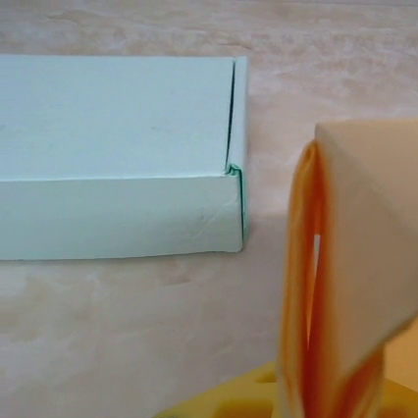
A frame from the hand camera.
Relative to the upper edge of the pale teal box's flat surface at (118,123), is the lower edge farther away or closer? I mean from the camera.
closer

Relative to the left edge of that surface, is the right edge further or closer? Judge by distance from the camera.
closer

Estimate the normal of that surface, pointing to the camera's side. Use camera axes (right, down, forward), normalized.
(-0.11, -0.72, -0.69)

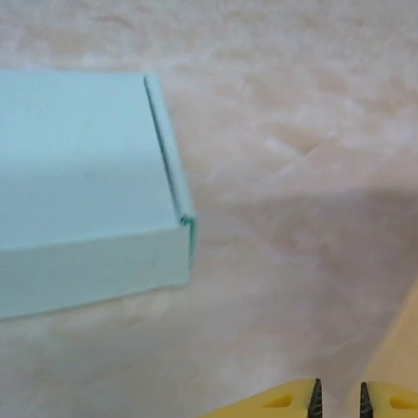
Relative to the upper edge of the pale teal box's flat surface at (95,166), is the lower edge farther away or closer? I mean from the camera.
closer

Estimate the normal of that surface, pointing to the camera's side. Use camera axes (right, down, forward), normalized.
(0.07, -0.64, -0.76)

